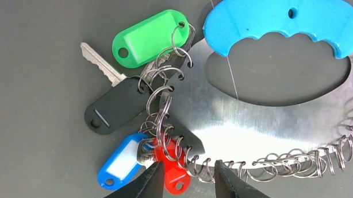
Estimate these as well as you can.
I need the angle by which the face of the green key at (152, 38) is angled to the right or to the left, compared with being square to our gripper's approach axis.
13° right

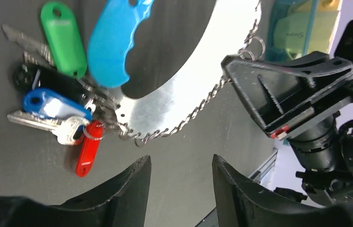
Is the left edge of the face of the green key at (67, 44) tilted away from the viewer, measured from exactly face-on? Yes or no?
no

